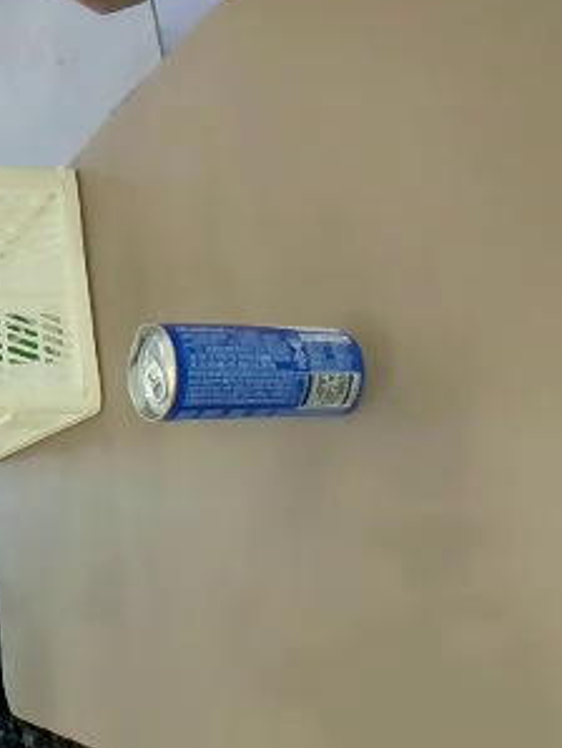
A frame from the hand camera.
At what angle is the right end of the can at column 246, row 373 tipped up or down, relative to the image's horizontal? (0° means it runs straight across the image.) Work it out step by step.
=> Ends: right column 365, row 375; left column 128, row 373
Result: 0 degrees
